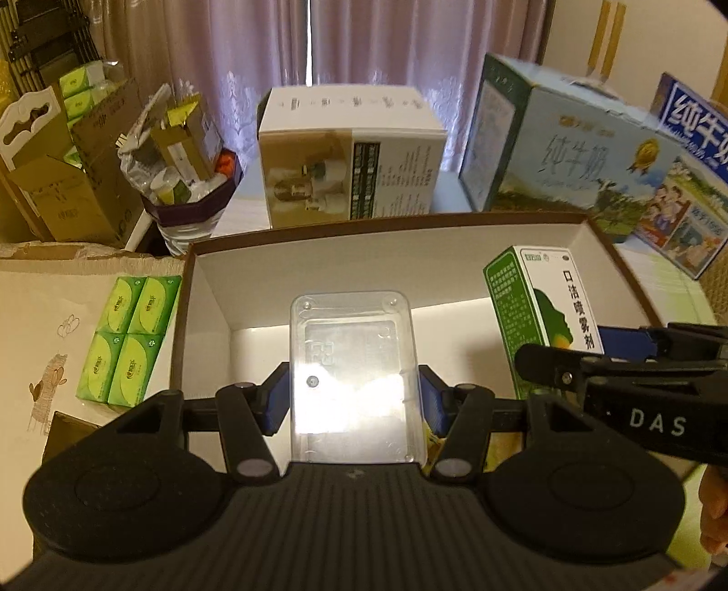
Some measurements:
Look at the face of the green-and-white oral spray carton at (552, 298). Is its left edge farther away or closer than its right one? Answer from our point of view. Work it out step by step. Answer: Normal (right, down, forward): x=0.25, y=-0.39, z=-0.89
Result: Closer
